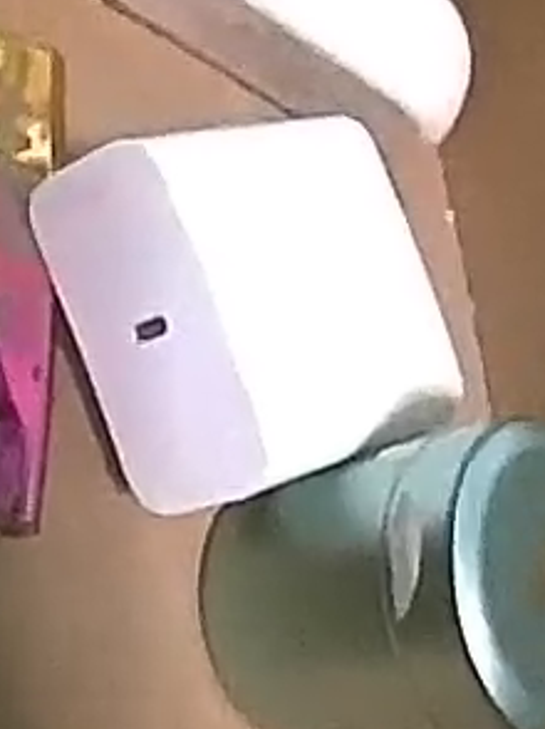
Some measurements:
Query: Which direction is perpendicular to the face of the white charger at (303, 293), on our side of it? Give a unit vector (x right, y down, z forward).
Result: [0.67, -0.20, -0.72]
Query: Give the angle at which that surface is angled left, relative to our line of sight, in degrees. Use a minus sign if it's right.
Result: -45
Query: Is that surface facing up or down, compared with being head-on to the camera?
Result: up
